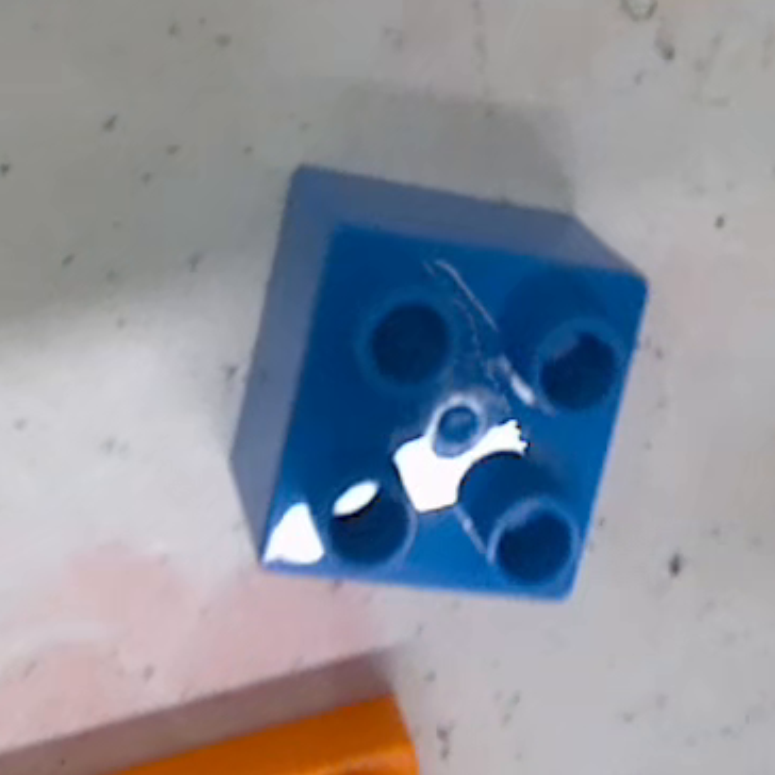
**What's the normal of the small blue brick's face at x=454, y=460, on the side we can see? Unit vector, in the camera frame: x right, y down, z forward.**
[0.22, 0.29, -0.93]

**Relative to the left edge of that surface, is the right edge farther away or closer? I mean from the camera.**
farther away

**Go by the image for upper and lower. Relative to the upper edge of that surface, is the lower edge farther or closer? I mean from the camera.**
farther

